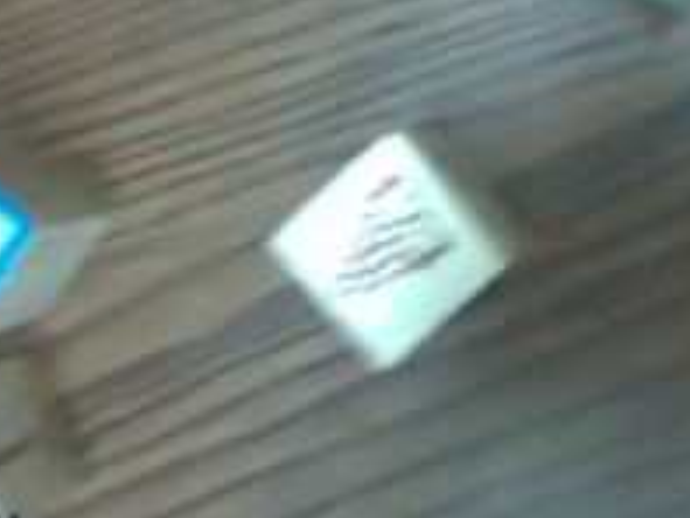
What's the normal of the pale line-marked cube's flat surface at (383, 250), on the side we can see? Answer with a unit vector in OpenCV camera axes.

[-0.31, 0.12, -0.94]

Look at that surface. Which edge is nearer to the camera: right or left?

right

